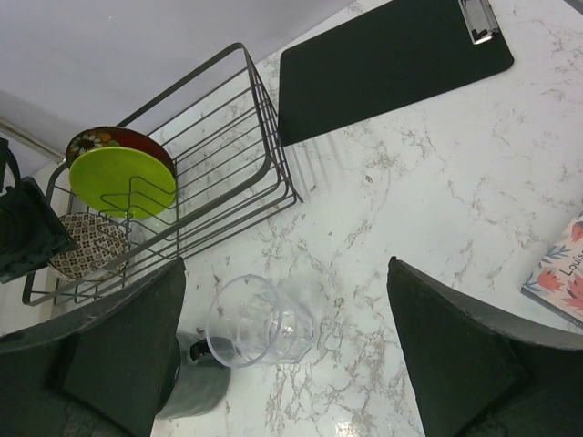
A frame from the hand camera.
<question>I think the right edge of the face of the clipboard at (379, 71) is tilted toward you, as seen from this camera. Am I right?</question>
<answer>Yes</answer>
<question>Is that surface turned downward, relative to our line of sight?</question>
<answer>No</answer>
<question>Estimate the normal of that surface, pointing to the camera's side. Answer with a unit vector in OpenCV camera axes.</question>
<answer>x=-0.47, y=-0.41, z=-0.78</answer>
